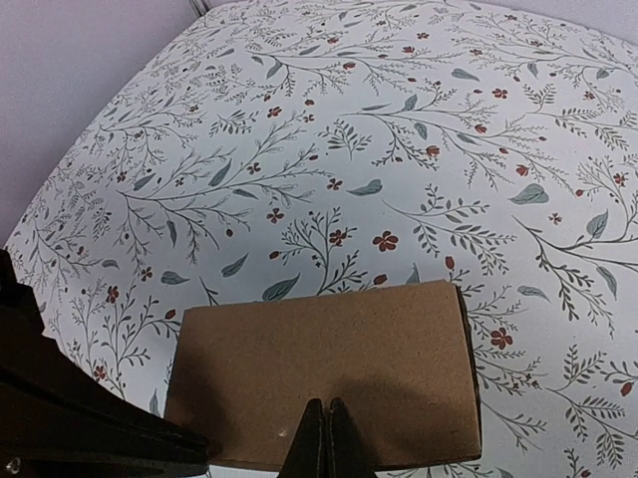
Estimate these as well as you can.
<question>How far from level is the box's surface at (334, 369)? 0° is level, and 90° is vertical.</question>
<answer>10 deg.</answer>
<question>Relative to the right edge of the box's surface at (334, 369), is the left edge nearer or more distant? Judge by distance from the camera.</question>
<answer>More distant.</answer>
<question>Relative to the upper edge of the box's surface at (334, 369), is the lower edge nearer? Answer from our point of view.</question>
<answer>Yes.</answer>
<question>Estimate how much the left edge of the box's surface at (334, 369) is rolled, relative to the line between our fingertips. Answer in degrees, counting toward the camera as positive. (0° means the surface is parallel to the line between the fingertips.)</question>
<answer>-13</answer>
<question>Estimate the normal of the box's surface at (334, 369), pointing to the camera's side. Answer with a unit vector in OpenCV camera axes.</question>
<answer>[-0.25, -0.61, -0.75]</answer>
